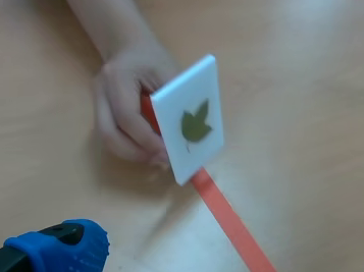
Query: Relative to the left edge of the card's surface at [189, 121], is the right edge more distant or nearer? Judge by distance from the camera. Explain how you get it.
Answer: Normal (right, down, forward): [0.71, 0.39, -0.58]
Result: More distant.
